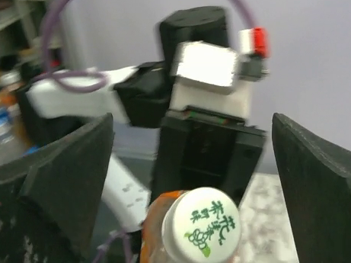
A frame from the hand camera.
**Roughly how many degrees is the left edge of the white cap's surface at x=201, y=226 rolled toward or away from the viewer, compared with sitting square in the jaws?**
Toward the viewer by 18 deg.

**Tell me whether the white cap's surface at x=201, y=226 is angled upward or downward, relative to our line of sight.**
Upward.

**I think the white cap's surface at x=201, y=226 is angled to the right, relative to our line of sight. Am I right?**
Yes.

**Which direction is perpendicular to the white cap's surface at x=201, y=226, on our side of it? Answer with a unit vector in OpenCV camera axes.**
[0.21, -0.42, -0.88]

